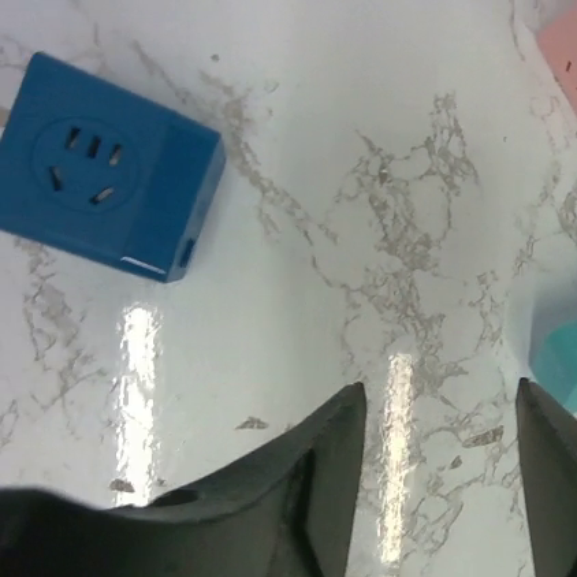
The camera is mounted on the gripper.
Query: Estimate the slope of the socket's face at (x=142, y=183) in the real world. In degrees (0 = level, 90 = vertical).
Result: 2°
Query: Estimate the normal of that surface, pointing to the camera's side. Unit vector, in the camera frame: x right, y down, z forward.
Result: (0.10, 0.05, -0.99)
